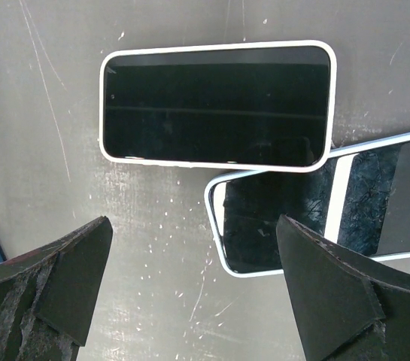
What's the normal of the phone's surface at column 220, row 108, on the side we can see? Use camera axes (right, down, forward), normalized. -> x=-0.24, y=0.10, z=-0.97
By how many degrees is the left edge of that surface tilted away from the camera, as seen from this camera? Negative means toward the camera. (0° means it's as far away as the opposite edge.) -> 11
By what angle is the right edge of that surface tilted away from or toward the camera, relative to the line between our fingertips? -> toward by 15 deg
